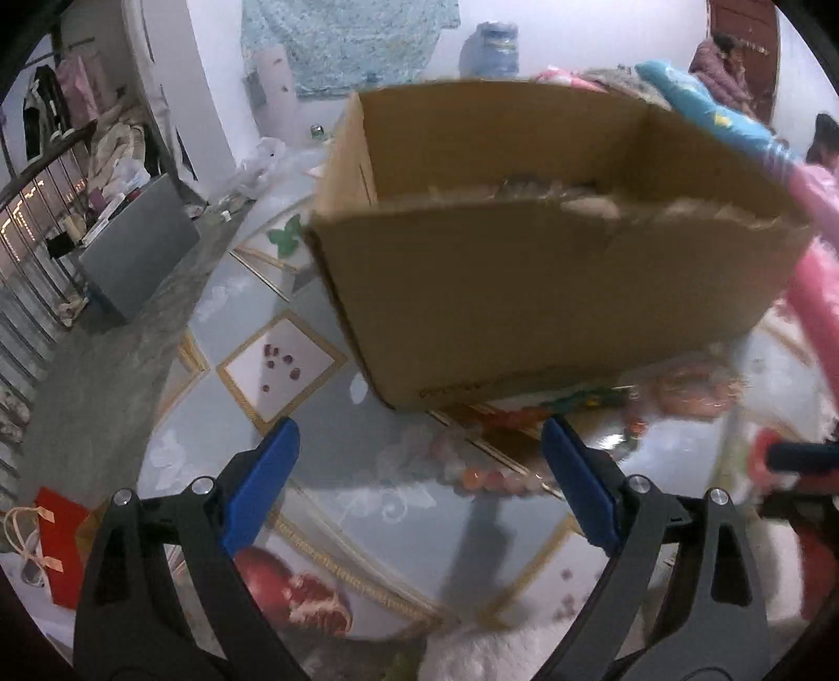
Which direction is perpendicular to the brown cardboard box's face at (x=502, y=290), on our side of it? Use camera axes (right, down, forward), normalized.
(0.10, 0.81, -0.58)
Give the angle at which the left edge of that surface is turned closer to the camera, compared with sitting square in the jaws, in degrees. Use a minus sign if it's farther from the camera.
6
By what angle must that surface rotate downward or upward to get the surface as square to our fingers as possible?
Turn it up by 38°.
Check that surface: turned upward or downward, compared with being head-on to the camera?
Down.
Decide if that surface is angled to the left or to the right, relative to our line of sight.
Right.
